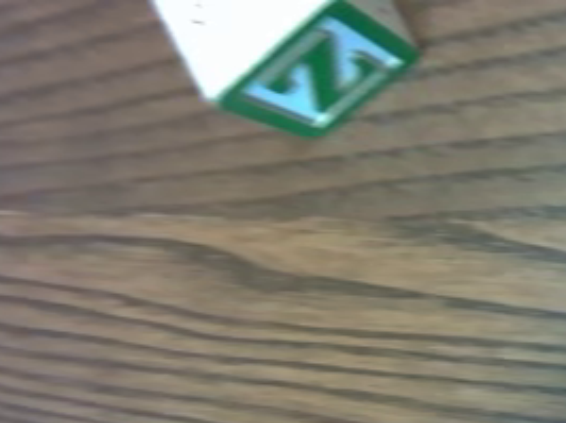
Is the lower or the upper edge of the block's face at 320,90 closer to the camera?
The upper edge
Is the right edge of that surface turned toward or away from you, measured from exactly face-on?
Away
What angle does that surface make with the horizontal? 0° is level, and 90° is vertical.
89°
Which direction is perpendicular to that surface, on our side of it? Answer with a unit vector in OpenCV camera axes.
(0.39, 0.81, -0.44)
